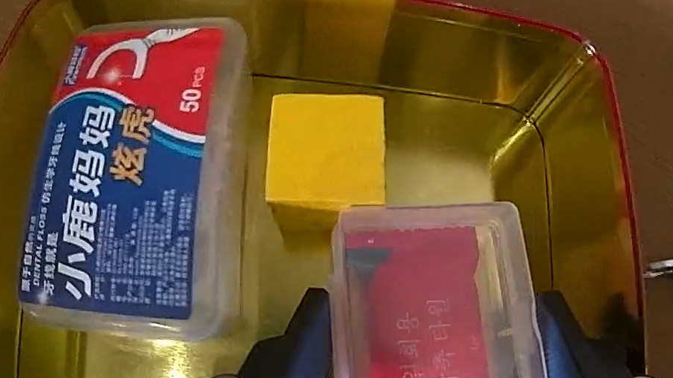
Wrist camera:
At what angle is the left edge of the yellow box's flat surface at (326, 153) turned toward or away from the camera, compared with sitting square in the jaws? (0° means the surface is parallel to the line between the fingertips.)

Toward by 10°.

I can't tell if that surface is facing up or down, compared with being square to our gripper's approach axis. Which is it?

Up.

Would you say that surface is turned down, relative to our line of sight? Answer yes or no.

No.

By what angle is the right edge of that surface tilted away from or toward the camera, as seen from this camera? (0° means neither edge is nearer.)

Toward by 2°.

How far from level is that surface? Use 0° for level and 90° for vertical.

3°.

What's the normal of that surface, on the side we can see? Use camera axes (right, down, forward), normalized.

x=-0.01, y=-0.28, z=-0.96

